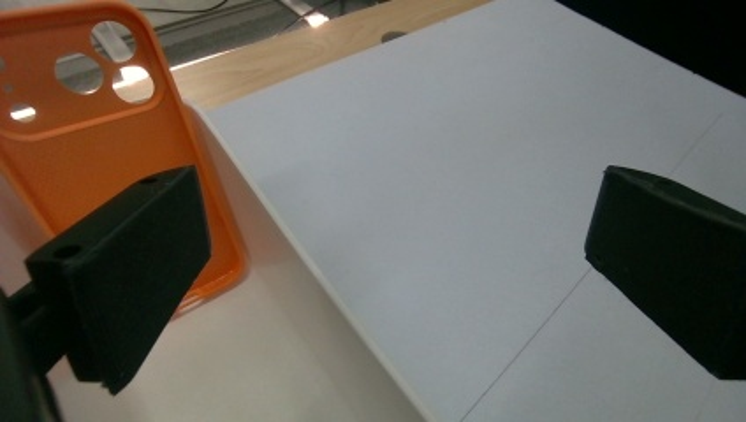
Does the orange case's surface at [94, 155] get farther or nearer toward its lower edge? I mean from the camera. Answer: farther
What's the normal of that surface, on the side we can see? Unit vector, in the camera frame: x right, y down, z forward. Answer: [0.53, 0.29, -0.80]
